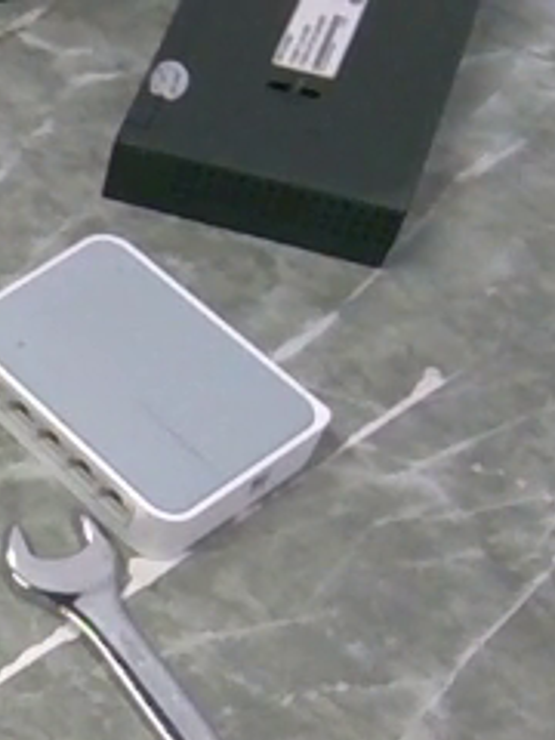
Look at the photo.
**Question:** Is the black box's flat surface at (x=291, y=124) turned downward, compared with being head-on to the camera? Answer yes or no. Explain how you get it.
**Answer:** Normal (right, down, forward): (0.25, -0.62, -0.74)
Result: No.

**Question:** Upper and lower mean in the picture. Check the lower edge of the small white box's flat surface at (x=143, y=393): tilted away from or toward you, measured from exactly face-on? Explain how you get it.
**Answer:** Normal (right, down, forward): (0.26, -0.63, -0.73)
Result: Toward me.

